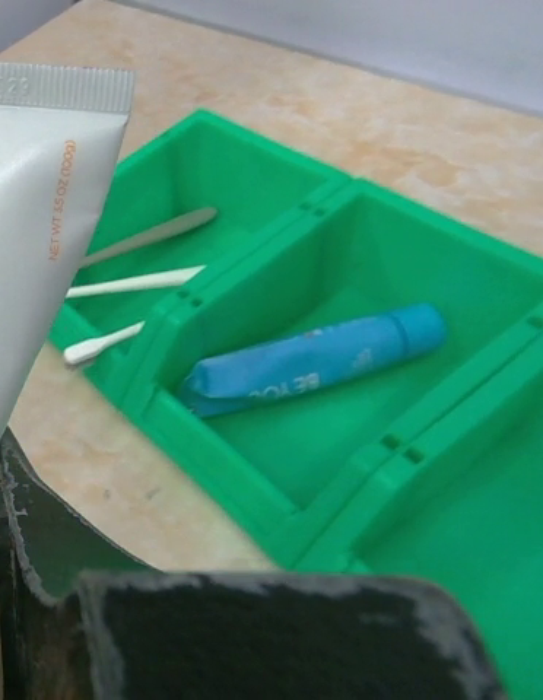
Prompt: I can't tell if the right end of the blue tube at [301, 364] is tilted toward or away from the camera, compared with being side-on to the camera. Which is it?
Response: Away

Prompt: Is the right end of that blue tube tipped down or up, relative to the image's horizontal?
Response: Up

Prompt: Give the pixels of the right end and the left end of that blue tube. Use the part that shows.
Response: [445, 323] and [179, 398]

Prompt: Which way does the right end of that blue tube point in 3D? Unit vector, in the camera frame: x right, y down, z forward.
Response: [0.91, -0.28, 0.31]

